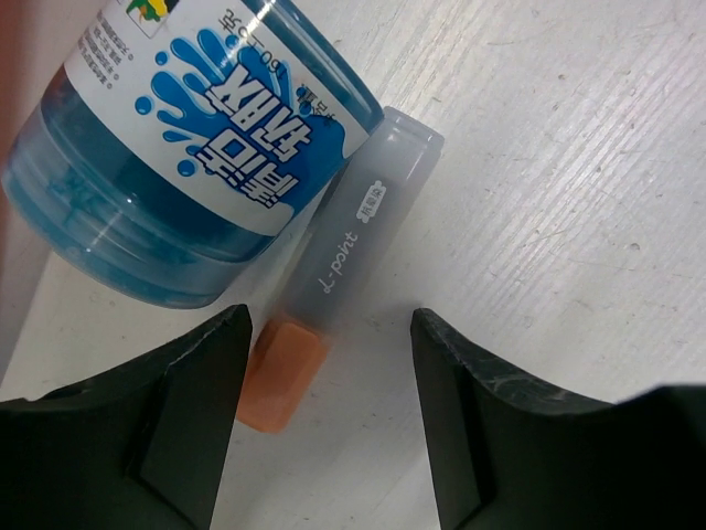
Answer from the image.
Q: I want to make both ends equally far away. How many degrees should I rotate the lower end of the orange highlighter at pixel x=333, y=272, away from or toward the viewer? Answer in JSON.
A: {"turn": "toward", "degrees": 5}
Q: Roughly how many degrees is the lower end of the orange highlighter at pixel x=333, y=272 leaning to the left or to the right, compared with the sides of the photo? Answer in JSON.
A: {"direction": "left", "degrees": 27}
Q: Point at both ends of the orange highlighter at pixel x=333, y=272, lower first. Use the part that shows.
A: x=252, y=427 and x=412, y=118
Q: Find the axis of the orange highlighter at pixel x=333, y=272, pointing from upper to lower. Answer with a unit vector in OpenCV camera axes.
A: [-0.46, 0.89, 0.04]
